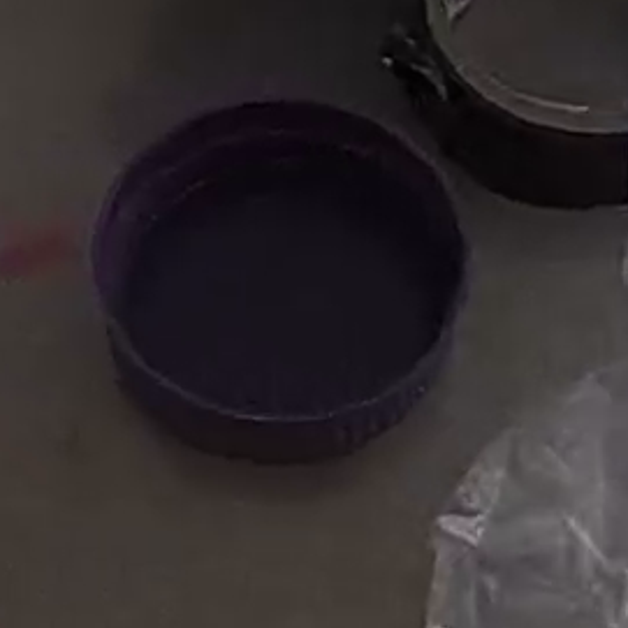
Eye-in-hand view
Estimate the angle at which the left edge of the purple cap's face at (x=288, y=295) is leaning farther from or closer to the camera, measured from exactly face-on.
closer to the camera by 3°
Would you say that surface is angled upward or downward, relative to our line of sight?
upward
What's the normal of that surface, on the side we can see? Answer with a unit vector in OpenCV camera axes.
(0.06, -0.32, -0.95)
